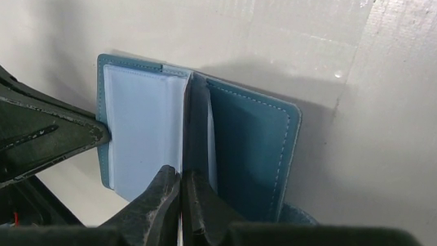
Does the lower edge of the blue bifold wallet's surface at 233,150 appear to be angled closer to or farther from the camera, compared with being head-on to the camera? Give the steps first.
Normal (right, down, forward): x=-0.53, y=0.21, z=-0.82
Result: farther

